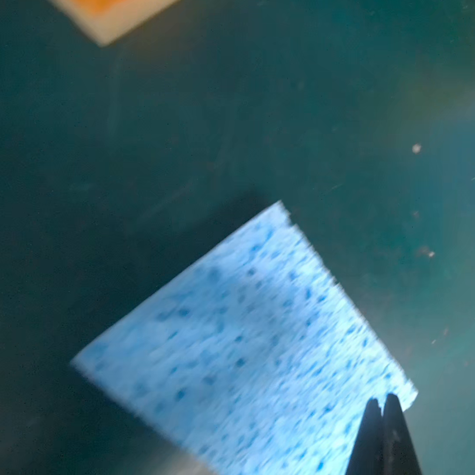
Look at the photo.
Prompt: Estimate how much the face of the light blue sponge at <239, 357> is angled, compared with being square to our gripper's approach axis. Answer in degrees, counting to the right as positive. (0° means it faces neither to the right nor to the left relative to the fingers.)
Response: 36

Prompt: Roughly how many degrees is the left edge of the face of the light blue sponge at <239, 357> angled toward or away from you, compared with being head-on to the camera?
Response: 10 degrees toward

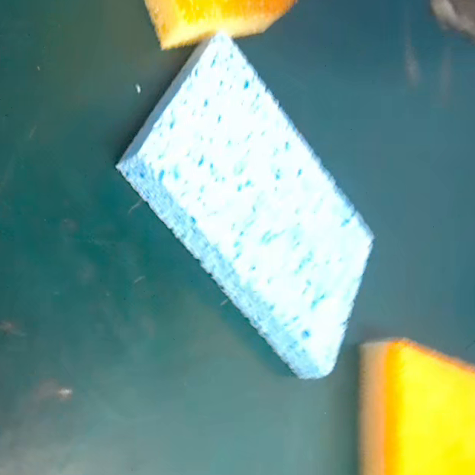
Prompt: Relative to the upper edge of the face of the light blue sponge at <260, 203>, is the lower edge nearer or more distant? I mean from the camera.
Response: Nearer

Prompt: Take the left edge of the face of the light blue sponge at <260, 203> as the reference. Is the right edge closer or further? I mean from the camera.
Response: Further

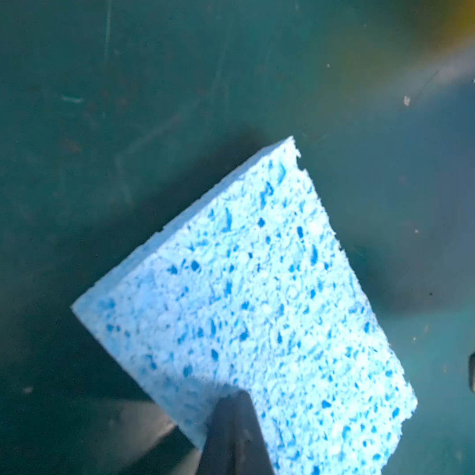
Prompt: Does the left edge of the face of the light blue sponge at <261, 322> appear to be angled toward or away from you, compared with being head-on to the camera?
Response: Toward

